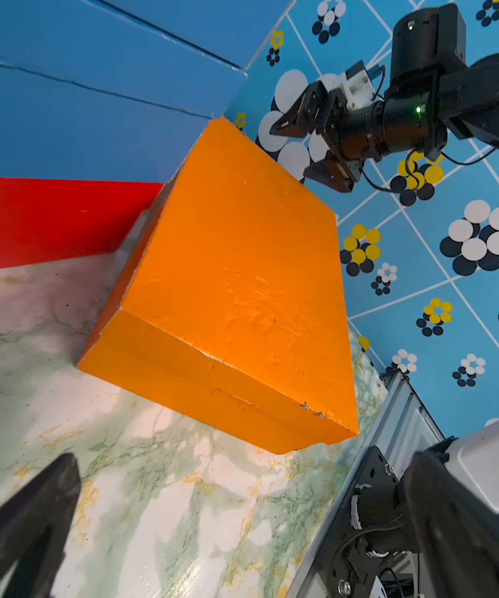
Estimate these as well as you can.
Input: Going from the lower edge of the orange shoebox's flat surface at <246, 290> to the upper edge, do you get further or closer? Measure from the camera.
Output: Further.
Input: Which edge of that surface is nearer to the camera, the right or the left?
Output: The left edge.
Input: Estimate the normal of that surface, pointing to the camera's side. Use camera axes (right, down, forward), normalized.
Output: (0.62, -0.47, -0.63)
